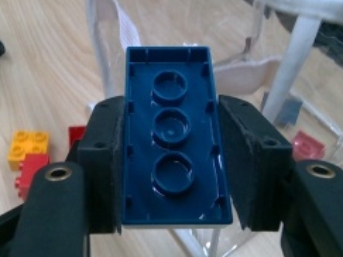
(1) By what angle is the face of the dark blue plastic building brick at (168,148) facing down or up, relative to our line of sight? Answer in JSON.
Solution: {"direction": "up", "degrees": 20}
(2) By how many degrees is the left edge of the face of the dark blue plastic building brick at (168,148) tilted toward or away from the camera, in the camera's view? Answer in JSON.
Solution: {"direction": "toward", "degrees": 5}
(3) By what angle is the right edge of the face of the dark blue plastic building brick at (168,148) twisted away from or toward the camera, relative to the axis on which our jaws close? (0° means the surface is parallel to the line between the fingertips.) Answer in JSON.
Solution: {"direction": "none", "degrees": 0}
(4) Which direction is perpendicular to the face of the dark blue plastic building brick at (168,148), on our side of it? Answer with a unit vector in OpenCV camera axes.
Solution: (0.08, -0.41, -0.91)
